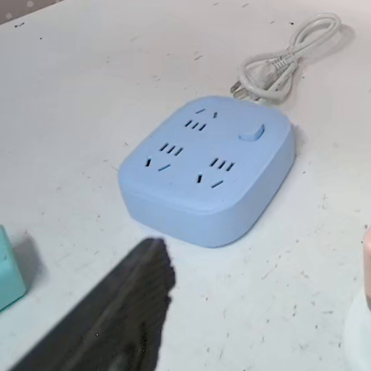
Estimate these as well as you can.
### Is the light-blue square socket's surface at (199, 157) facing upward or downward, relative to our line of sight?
Upward

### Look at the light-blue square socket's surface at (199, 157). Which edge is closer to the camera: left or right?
The right edge

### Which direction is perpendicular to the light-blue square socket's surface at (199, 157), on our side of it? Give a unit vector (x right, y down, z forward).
x=-0.24, y=-0.71, z=-0.66

